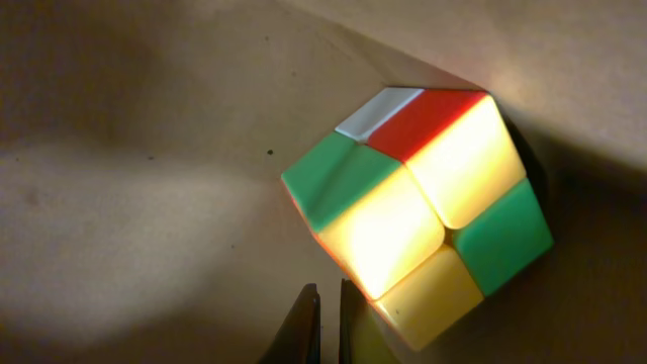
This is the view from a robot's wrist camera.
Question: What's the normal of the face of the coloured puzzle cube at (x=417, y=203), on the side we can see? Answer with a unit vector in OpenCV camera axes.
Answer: x=0.25, y=0.28, z=-0.93

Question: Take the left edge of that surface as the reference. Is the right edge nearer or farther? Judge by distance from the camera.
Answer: farther

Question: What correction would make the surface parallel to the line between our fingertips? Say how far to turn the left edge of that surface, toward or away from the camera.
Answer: turn it away from the camera by 15 degrees

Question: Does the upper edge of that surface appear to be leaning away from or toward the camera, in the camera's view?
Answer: toward

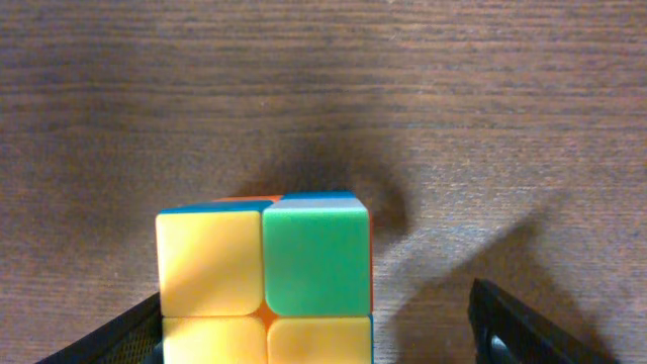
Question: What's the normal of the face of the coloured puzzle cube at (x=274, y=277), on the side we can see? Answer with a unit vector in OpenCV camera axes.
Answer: x=0.00, y=0.04, z=-1.00

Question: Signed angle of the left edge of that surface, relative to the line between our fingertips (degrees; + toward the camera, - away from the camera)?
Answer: 0

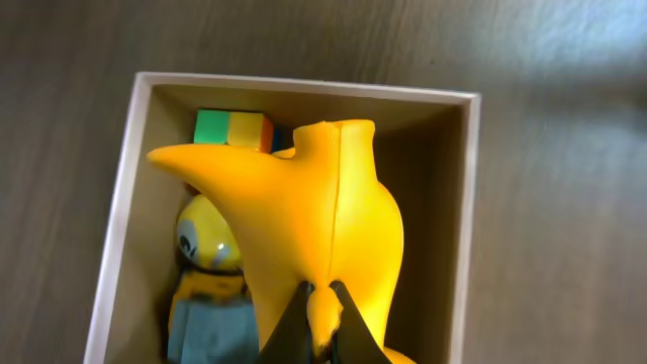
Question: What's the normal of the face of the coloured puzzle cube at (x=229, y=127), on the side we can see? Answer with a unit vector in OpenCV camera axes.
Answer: x=-0.11, y=-0.09, z=-0.99

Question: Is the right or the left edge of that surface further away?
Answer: left

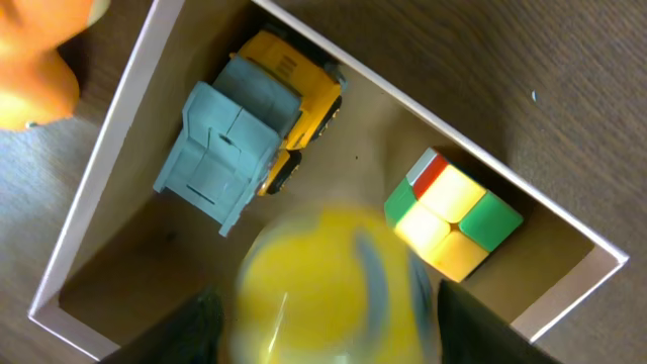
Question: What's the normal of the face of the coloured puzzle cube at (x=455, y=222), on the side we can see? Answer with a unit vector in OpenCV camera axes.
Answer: x=-0.16, y=0.27, z=-0.95

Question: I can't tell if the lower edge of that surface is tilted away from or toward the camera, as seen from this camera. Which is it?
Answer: away

